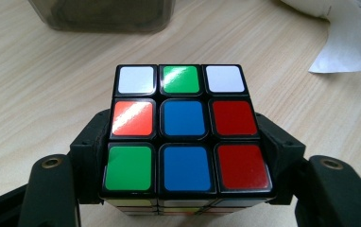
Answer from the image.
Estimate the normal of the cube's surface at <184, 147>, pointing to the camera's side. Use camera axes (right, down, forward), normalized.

x=0.05, y=-0.51, z=-0.86

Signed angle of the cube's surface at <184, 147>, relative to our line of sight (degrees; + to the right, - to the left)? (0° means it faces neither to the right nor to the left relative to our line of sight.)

4

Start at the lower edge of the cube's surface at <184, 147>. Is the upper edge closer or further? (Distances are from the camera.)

Further.

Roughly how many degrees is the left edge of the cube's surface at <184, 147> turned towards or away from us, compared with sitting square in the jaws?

2 degrees away from us.

